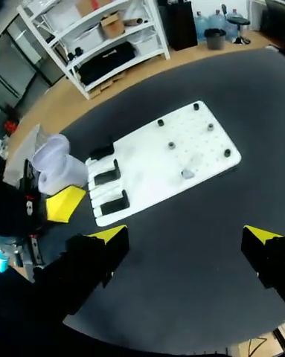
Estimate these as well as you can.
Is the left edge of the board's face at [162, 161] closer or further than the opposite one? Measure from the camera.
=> Further.
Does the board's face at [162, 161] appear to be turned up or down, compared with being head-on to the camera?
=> Up.
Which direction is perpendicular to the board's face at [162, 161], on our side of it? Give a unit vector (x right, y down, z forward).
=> (-0.40, -0.28, -0.87)
